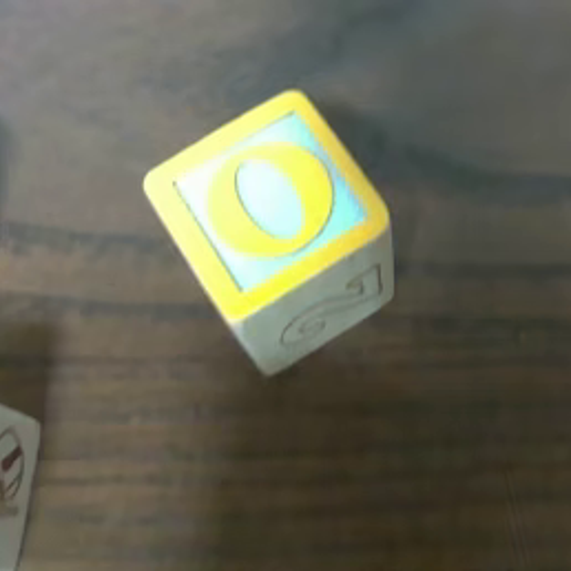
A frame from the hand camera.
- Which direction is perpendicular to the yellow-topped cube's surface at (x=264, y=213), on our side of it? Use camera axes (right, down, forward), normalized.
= x=-0.15, y=-0.32, z=-0.94
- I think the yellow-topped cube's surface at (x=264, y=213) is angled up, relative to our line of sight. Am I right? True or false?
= true
